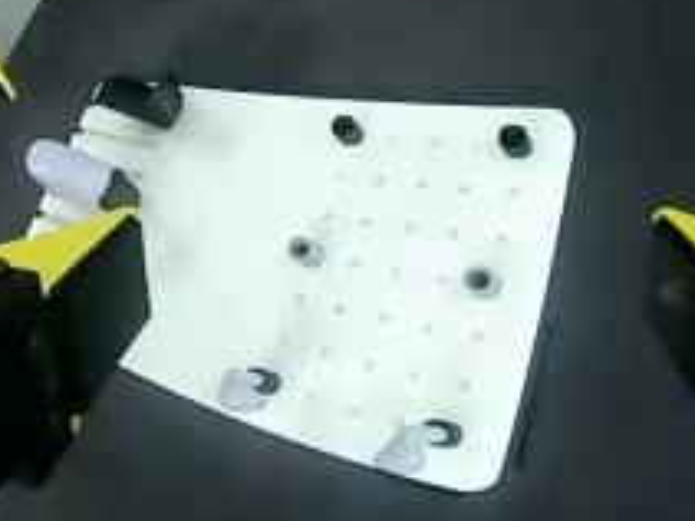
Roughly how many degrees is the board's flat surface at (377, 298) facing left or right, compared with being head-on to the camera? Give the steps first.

Normal (right, down, forward): (-0.44, -0.31, -0.84)
Result: 25 degrees left

